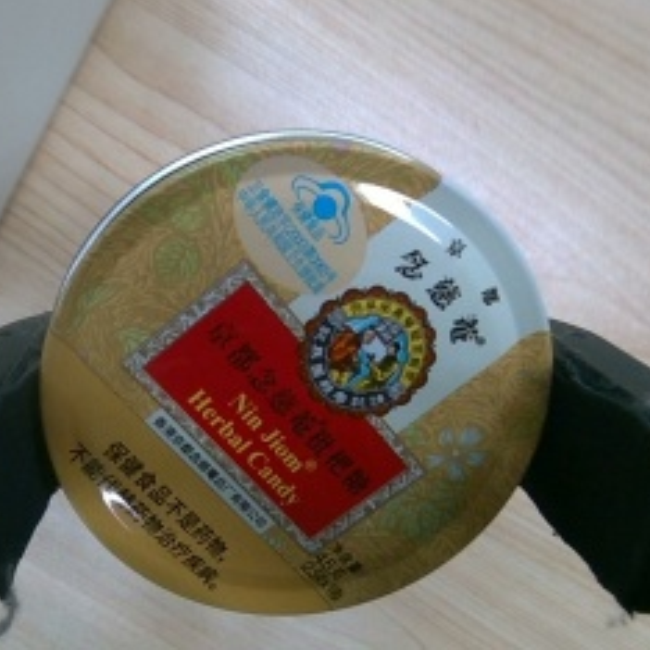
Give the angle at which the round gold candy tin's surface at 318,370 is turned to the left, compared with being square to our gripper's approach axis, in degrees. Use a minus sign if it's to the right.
-1
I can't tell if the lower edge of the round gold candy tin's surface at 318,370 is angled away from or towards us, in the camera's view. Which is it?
Away
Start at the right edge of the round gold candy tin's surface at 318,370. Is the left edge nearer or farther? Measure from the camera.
Nearer
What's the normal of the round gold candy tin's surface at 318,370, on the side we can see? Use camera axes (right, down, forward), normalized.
x=0.16, y=0.27, z=-0.95
